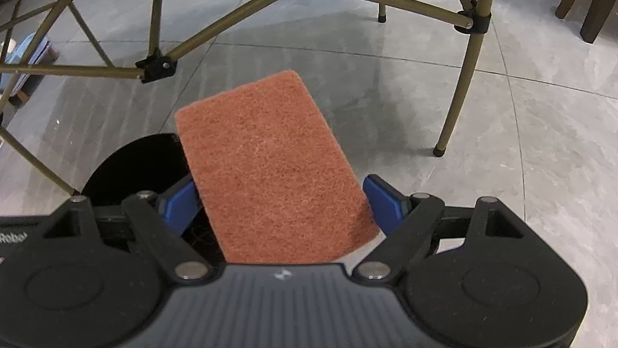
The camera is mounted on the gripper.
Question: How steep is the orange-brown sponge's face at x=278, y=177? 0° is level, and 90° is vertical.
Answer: 15°

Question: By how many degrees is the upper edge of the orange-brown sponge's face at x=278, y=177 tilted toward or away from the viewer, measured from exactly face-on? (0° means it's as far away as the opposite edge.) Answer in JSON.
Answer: {"direction": "away", "degrees": 16}

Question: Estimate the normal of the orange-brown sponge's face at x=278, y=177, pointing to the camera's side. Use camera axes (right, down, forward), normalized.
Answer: x=0.11, y=-0.29, z=-0.95

